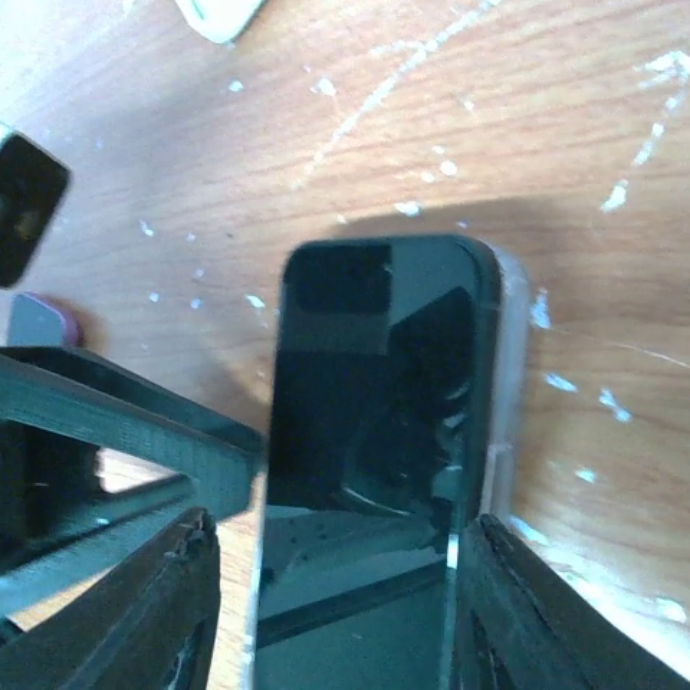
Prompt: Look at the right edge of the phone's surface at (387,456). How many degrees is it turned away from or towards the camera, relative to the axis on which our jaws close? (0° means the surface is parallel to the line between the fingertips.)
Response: towards by 38 degrees

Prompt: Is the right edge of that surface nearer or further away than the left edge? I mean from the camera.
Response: nearer

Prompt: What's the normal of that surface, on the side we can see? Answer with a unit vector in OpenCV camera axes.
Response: (-0.61, -0.08, -0.79)

